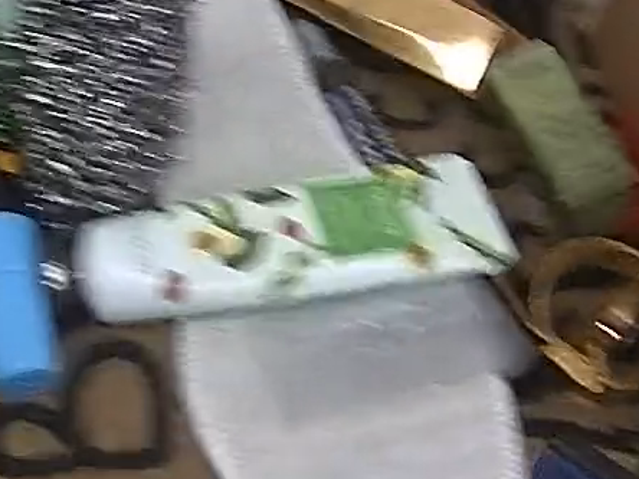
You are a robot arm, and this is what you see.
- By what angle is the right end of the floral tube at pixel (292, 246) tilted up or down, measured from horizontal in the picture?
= 9 degrees up
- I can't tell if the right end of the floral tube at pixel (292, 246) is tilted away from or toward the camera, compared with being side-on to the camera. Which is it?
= Away
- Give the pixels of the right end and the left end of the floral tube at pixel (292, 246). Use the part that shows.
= (510, 209) and (73, 281)
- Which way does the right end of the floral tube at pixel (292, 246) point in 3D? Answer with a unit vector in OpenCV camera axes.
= x=0.93, y=-0.15, z=0.32
